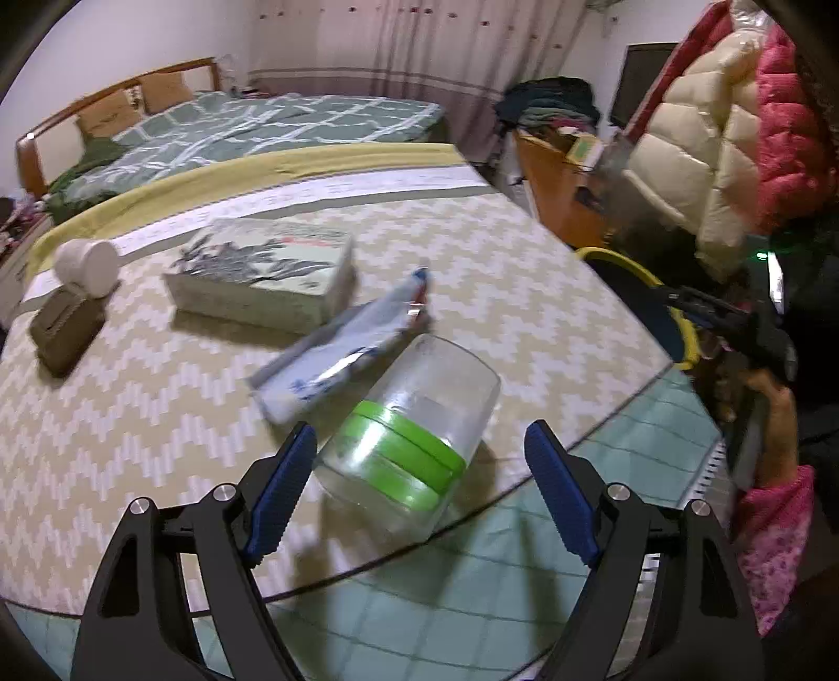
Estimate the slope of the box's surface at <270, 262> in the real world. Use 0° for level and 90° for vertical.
1 degree

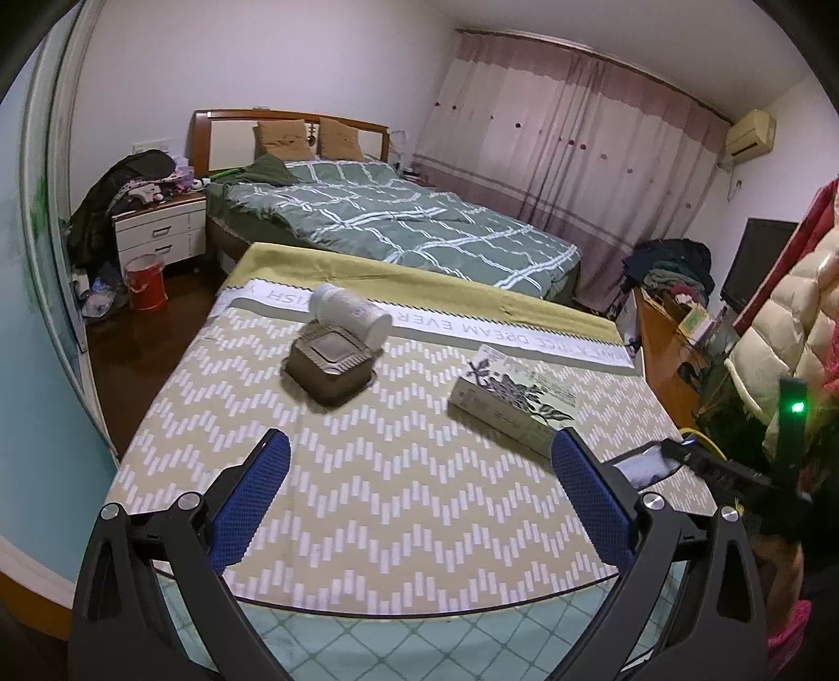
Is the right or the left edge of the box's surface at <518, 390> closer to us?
left

